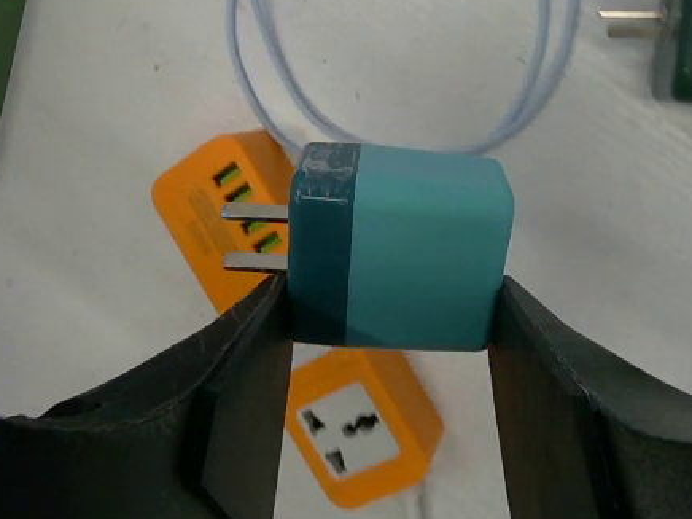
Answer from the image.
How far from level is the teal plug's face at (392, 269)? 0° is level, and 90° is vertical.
21 degrees
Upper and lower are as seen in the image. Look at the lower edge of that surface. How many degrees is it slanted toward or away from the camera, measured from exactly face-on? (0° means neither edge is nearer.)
away by 28 degrees
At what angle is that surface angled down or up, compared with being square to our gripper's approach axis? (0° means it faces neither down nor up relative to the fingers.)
up by 27 degrees
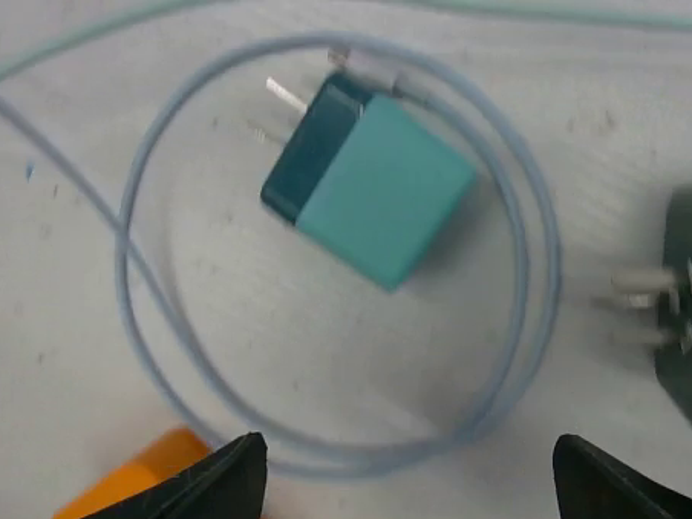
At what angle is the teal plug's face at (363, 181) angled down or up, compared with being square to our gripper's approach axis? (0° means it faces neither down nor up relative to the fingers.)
up by 32 degrees
